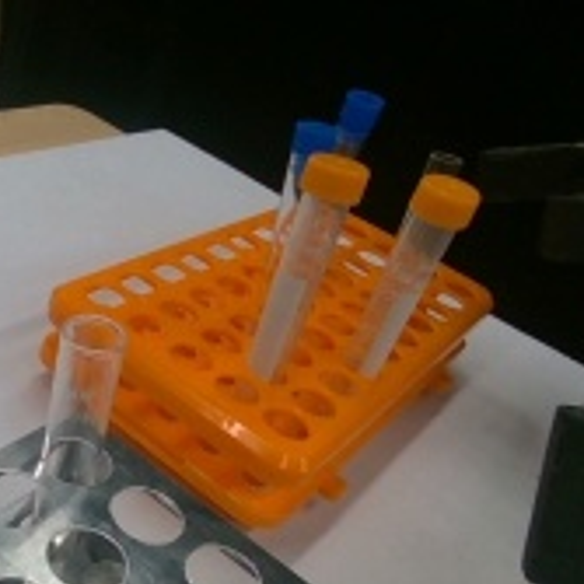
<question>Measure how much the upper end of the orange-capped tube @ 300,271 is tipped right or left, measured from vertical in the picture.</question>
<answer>20 deg right</answer>
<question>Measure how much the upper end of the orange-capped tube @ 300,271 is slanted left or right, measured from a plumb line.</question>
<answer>6 deg left</answer>
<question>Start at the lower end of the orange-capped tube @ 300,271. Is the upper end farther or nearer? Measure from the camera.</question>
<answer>nearer</answer>
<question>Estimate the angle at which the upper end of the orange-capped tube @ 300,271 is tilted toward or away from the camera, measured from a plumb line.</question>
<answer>4 deg away</answer>
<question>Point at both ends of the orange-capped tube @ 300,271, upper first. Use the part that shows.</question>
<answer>342,156 and 260,378</answer>
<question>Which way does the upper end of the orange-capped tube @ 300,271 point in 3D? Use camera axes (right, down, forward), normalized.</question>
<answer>[0.30, -0.88, -0.36]</answer>
